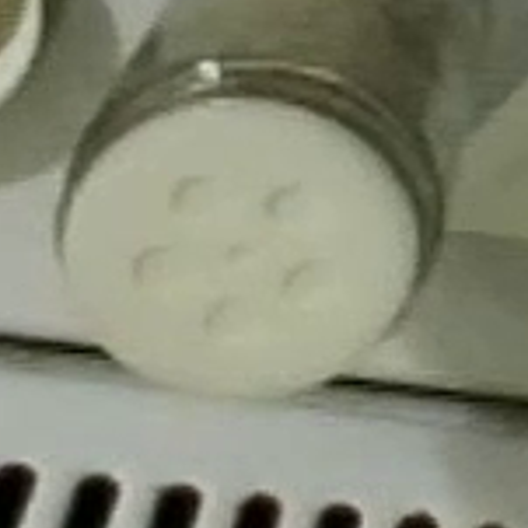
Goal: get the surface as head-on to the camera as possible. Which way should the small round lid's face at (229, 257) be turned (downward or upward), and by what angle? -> turn it 22° up
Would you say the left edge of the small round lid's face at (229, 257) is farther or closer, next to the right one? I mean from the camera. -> farther
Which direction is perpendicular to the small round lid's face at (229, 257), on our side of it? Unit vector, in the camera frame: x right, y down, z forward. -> (-0.16, 0.37, -0.92)
